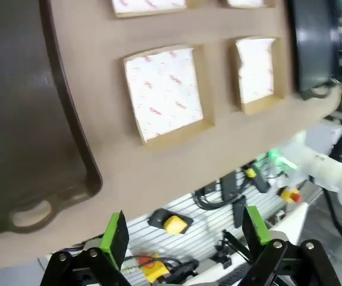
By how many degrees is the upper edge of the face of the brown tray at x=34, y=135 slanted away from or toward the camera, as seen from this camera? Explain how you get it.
Normal (right, down, forward): (0.41, 0.33, -0.85)
Result: 18° toward
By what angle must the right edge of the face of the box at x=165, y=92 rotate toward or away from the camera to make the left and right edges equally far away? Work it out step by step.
Normal (right, down, forward): (0.44, 0.32, -0.84)
Result: Turn it 24° toward the camera
